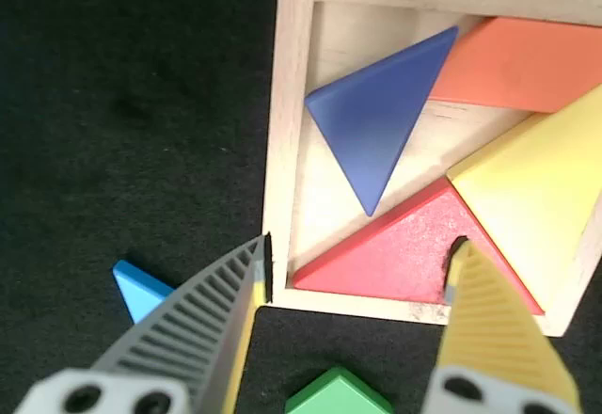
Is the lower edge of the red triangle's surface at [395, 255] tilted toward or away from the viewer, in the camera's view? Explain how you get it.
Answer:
Normal (right, down, forward): (-0.03, 0.47, -0.88)
Result: Away.
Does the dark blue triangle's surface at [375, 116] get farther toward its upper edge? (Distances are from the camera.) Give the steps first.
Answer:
Normal (right, down, forward): (-0.09, 0.46, -0.88)
Result: No.
